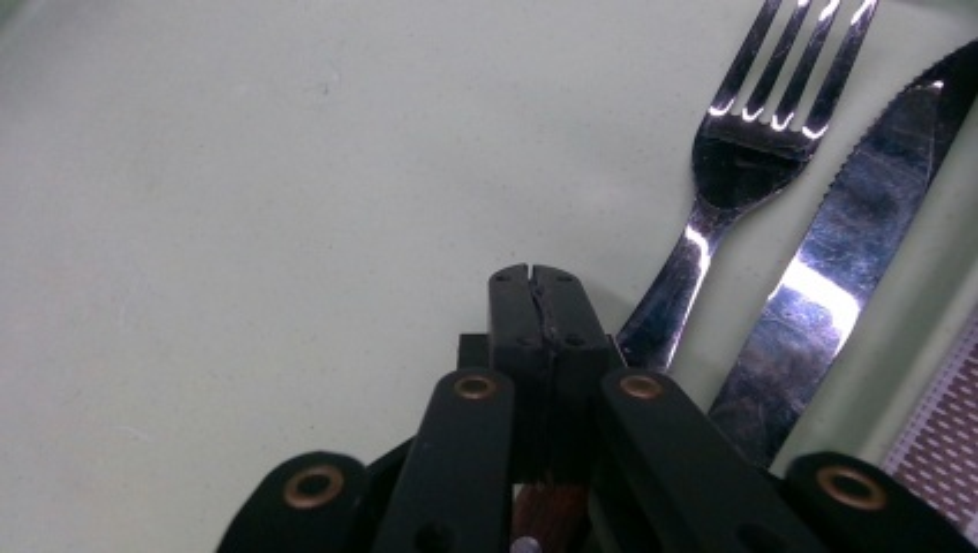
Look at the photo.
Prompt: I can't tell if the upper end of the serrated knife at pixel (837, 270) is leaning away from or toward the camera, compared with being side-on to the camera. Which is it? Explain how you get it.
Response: Ends: upper (969, 41); lower (735, 452)
Axis, lower to upper (right, down, forward): x=0.56, y=-0.82, z=0.14
Result: Away from the camera

